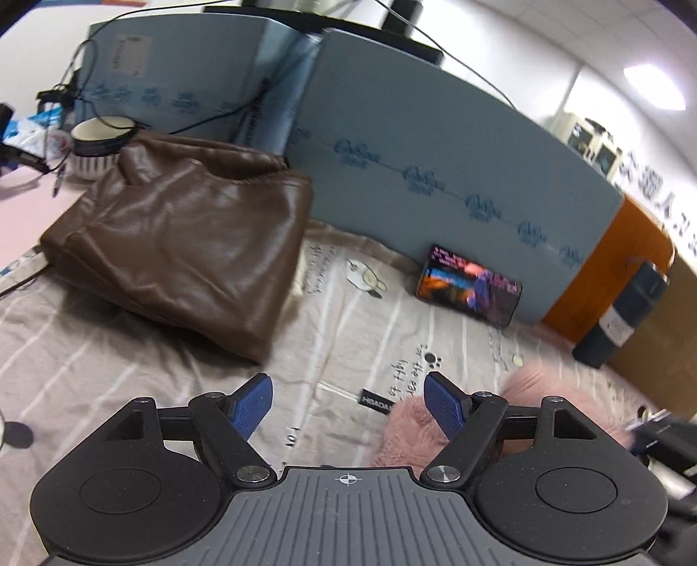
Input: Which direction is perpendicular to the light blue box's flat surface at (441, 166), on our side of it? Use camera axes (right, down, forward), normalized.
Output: x=-0.06, y=0.54, z=-0.84
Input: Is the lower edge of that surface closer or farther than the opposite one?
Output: farther
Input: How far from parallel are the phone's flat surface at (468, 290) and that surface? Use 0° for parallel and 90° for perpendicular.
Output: 29 degrees
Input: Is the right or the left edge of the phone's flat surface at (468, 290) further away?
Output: right
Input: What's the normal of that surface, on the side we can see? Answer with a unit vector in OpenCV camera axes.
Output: x=0.12, y=0.10, z=-0.99
